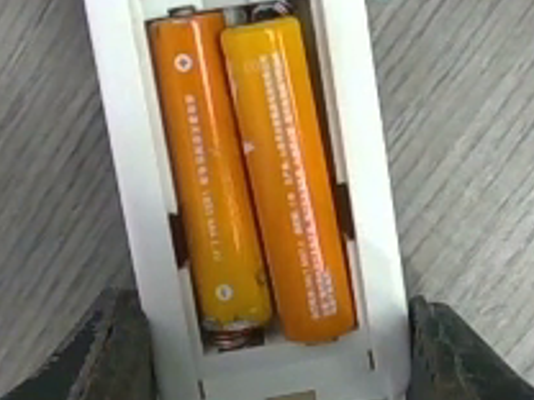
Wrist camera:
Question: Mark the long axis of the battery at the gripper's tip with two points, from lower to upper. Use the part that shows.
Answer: 323,342 and 259,21

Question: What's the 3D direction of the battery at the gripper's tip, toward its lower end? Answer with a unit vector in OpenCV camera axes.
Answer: x=0.20, y=0.96, z=0.21

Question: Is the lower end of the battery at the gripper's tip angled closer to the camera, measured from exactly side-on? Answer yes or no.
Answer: no

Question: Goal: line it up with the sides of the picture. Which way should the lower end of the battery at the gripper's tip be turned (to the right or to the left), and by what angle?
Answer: turn it left by 11°

